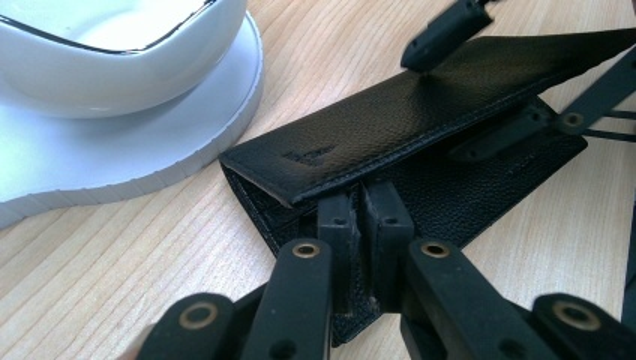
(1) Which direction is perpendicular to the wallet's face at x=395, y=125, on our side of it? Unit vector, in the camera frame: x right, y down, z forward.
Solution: [-0.24, -0.81, -0.53]
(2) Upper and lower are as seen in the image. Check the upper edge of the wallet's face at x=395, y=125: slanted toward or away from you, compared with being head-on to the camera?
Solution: Away from me.
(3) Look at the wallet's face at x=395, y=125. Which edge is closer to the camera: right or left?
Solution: The right edge.
